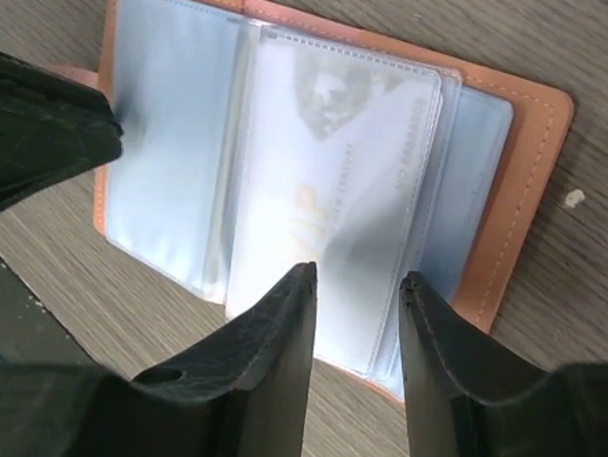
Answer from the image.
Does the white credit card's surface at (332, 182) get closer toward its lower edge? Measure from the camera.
Nope
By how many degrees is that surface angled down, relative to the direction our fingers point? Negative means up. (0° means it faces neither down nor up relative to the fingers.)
-34
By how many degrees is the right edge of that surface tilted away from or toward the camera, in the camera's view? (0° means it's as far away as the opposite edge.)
Toward by 29 degrees
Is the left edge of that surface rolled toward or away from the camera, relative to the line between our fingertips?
Away
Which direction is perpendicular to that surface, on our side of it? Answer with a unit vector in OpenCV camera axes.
[-0.52, 0.27, -0.81]
